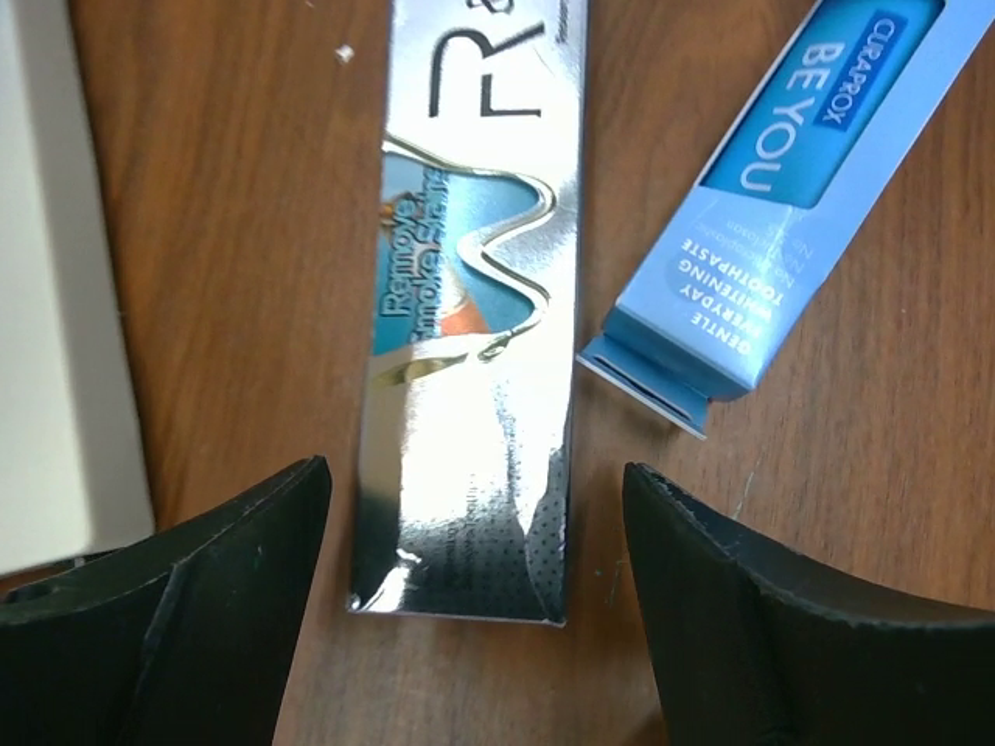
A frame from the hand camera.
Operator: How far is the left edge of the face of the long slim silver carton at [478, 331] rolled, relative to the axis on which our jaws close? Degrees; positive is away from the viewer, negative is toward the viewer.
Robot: 5
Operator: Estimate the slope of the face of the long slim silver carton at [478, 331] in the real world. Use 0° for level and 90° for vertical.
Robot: 1°.
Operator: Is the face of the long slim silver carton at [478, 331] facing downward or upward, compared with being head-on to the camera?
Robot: Up.
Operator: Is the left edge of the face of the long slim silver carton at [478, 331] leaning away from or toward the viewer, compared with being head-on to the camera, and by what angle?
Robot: Away by 7°.
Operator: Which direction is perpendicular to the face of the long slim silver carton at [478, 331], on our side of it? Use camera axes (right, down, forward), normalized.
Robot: x=-0.09, y=-0.15, z=-0.99
